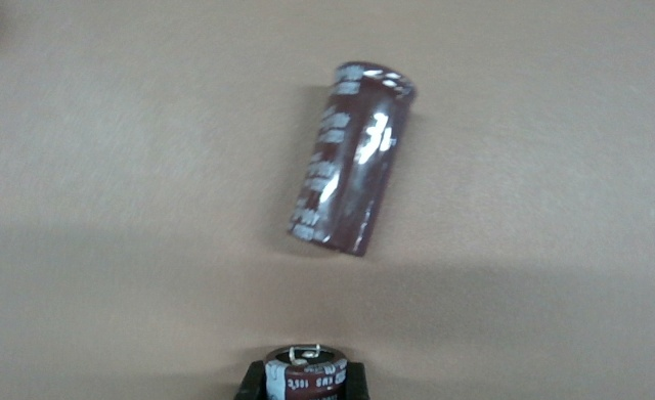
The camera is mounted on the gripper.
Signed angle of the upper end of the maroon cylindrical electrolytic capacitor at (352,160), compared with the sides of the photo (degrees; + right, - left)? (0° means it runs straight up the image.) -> 16
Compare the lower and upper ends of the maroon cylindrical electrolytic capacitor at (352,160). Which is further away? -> upper
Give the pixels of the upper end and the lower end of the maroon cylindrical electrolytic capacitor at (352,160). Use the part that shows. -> (380,65) and (326,247)
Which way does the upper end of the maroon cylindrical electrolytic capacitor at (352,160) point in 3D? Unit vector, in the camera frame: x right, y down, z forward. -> x=0.28, y=-0.96, z=0.07
